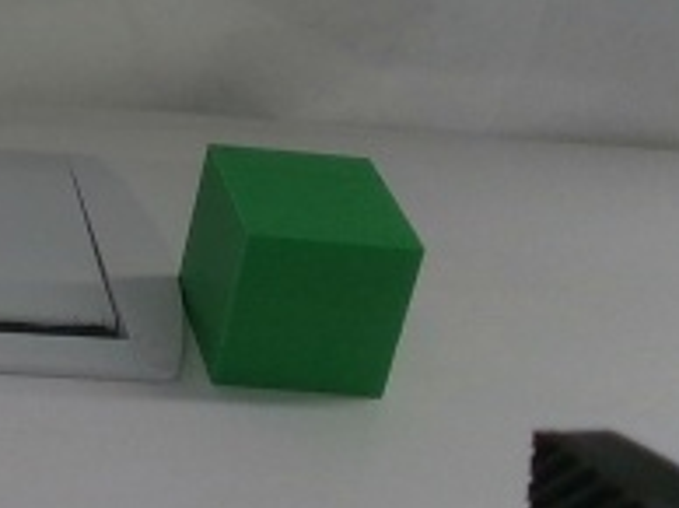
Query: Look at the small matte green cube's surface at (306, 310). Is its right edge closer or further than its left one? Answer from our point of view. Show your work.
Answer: Normal (right, down, forward): x=0.25, y=0.55, z=-0.80
Result: Further
